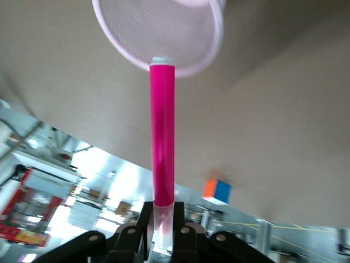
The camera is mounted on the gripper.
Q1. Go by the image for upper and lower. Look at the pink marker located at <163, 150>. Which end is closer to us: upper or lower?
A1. upper

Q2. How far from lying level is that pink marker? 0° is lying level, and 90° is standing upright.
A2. 42°

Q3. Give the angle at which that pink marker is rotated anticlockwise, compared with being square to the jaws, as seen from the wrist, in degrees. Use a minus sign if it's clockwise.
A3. -2

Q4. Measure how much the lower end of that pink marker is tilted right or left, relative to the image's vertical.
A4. 0°

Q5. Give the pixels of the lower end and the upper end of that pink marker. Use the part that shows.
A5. <164, 249> and <162, 57>

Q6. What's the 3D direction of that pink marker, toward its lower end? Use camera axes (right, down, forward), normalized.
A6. (-0.01, 0.95, 0.30)

